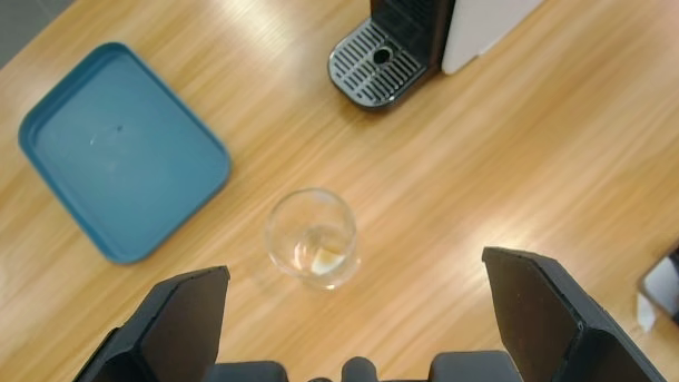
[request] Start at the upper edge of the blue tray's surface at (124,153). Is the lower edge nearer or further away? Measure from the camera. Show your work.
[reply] Normal (right, down, forward): x=-0.13, y=-0.38, z=-0.92
Result: nearer
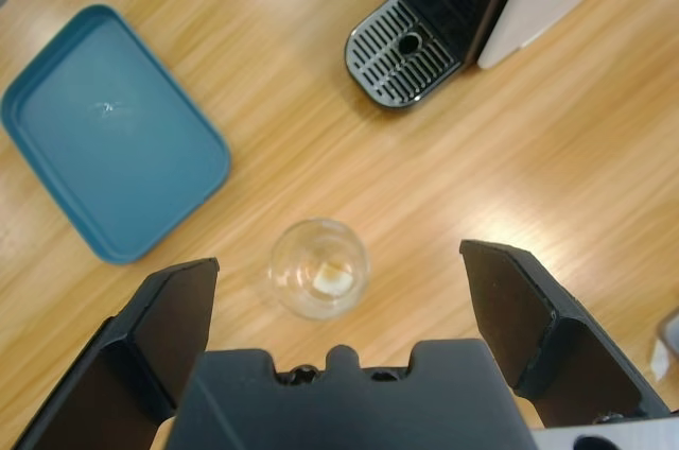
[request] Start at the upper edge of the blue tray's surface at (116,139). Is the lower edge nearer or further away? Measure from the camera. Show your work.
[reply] Normal (right, down, forward): x=-0.10, y=-0.13, z=-0.99
Result: nearer
